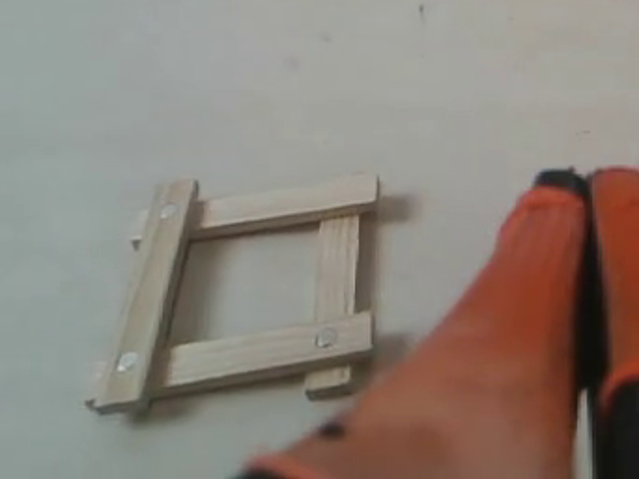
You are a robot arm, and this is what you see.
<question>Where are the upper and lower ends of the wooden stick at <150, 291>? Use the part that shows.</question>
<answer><181, 178> and <117, 413></answer>
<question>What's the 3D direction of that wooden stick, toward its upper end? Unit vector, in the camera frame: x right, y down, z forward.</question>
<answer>[0.05, -0.76, 0.65]</answer>
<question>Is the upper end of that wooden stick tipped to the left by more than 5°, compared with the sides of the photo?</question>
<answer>No.</answer>
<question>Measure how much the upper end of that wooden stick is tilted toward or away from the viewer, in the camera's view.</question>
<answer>Away by 37°.</answer>
